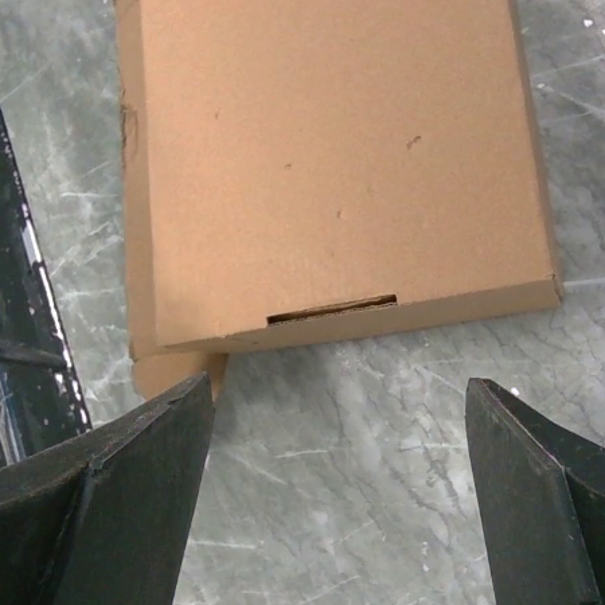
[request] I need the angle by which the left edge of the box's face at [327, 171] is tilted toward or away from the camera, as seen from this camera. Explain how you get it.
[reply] Normal (right, down, forward): (-0.46, -0.13, -0.88)
Result: away by 27°
